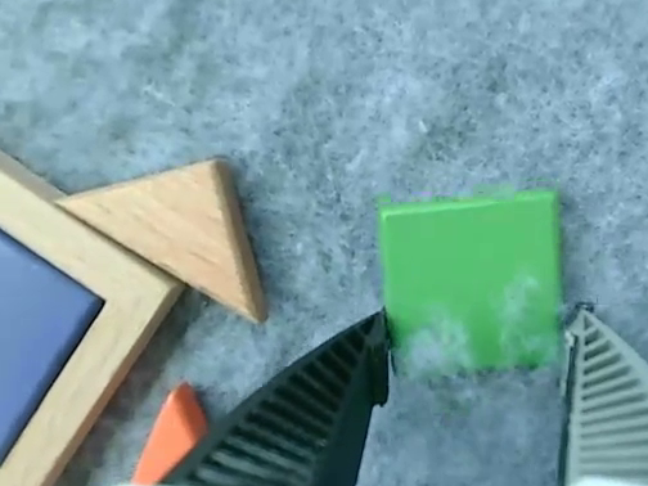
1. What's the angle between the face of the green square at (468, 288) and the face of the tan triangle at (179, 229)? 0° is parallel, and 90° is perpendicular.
2°.
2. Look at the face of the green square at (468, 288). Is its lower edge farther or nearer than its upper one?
Farther.
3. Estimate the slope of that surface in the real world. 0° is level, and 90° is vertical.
1°.
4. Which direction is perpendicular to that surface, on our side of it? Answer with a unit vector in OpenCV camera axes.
(-0.19, 0.19, -0.96)
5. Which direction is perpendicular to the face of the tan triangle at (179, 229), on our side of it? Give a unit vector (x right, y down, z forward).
(-0.22, 0.20, -0.95)
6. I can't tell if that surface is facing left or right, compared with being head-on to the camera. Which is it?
Left.
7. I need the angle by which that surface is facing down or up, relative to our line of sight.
11° down.
